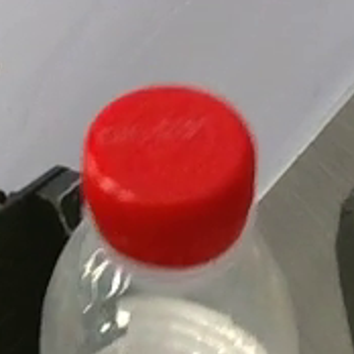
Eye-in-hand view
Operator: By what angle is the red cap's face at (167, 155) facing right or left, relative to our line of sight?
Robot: 5 degrees left.
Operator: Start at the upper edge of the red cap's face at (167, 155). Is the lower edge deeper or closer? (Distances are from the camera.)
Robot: Closer.
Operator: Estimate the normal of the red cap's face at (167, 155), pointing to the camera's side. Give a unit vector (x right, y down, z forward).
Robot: (-0.06, -0.57, -0.82)
